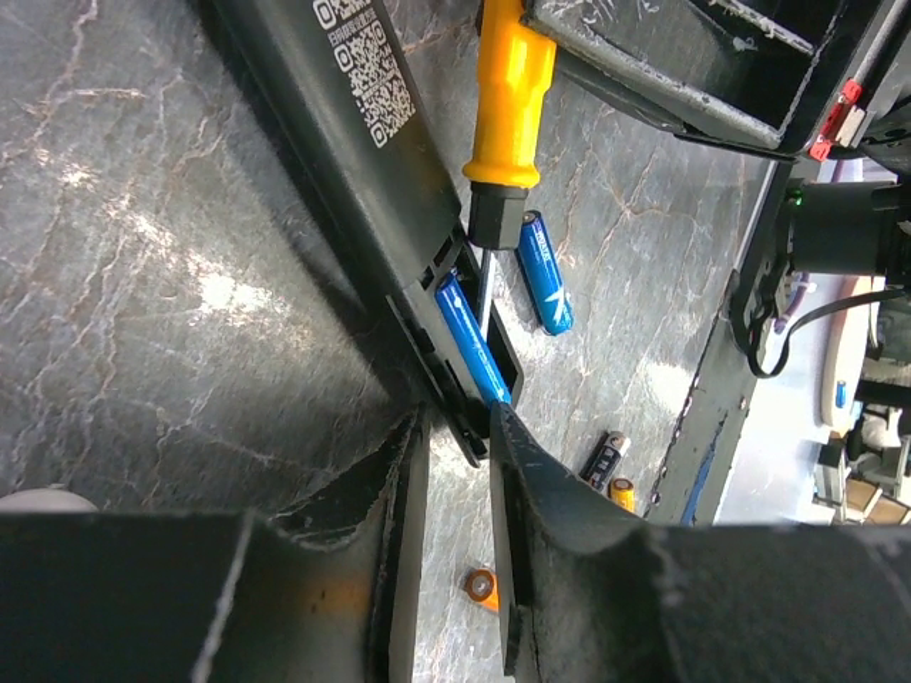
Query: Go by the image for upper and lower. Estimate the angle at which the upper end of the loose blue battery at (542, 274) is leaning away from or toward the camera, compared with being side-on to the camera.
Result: 29° toward
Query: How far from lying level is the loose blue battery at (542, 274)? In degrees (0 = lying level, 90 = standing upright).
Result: 1°
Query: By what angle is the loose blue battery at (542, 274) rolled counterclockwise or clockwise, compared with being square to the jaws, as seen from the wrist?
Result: 18° counterclockwise
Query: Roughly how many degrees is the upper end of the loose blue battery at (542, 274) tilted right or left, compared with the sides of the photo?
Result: 15° left
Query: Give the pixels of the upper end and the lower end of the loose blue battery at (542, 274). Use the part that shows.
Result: (525, 212) and (559, 334)
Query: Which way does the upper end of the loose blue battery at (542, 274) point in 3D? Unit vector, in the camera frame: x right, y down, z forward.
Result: (-0.32, -0.79, -0.53)
